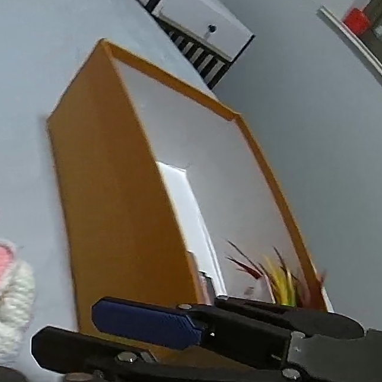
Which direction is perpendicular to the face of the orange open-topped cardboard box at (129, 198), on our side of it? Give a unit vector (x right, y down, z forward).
x=-0.67, y=-0.26, z=-0.70
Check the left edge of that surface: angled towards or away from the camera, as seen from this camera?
away
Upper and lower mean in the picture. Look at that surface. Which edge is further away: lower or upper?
upper
